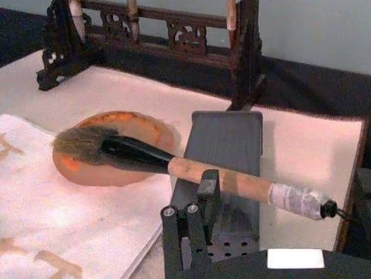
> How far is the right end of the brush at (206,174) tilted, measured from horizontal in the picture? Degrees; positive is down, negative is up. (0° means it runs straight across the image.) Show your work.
Ends: right (345,211); left (57,133)
Result: 15
